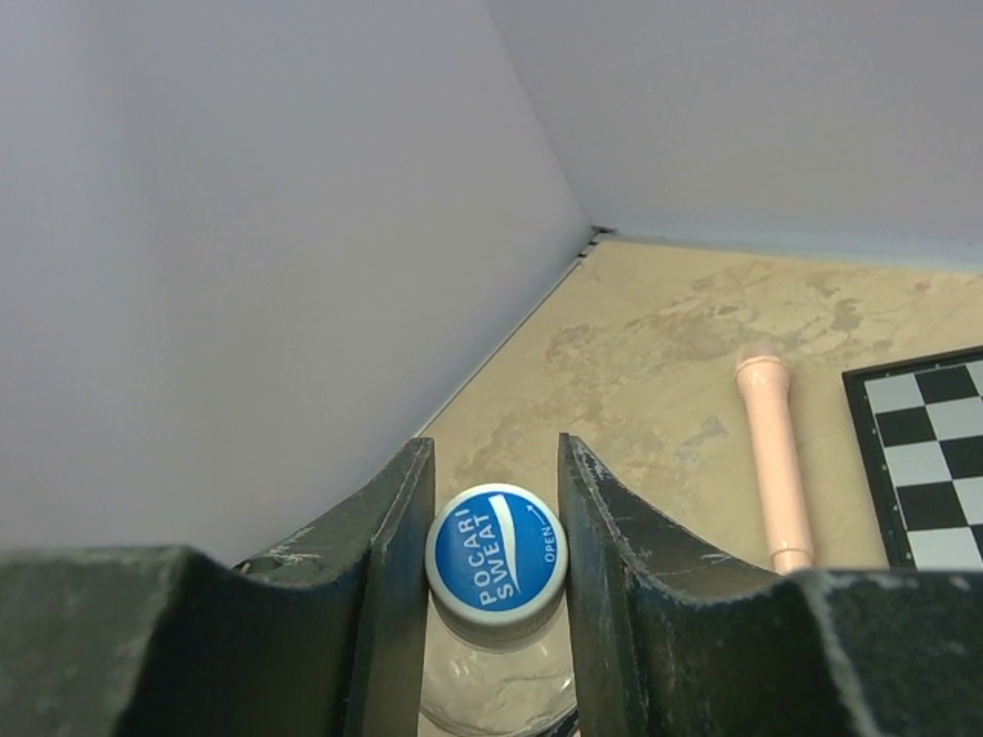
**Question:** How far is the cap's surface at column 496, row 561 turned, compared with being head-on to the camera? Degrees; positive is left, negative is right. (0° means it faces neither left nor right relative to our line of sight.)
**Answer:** -1

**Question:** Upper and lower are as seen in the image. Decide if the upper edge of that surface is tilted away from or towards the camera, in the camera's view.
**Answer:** away

